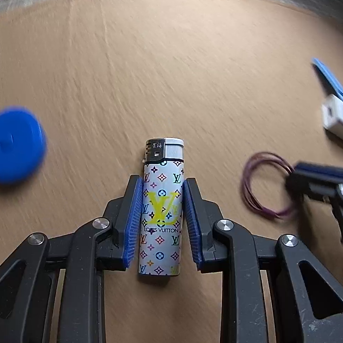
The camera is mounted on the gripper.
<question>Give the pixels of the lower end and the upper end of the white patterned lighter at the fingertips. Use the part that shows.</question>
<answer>column 157, row 275 and column 166, row 137</answer>
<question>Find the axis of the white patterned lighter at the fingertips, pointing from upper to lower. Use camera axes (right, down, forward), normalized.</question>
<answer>x=-0.05, y=0.98, z=-0.19</answer>
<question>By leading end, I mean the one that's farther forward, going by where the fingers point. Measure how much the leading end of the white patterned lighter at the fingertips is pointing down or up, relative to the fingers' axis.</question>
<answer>up by 51°</answer>
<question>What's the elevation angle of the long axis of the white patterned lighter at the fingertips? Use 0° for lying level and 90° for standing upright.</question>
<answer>3°</answer>
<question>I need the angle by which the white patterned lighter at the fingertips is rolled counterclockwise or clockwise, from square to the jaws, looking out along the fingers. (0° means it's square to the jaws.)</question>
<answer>clockwise by 5°</answer>
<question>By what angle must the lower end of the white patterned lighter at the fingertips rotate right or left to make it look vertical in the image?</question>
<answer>turn it right by 4°</answer>
